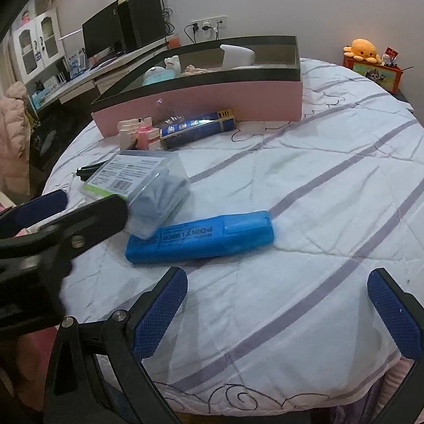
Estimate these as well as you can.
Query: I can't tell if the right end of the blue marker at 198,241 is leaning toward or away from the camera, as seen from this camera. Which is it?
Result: toward
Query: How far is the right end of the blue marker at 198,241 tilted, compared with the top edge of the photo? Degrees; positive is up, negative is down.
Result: 11
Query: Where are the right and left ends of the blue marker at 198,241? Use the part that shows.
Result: 272,226 and 125,254
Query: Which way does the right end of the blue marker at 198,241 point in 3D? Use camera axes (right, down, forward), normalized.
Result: x=0.95, y=-0.20, z=-0.22
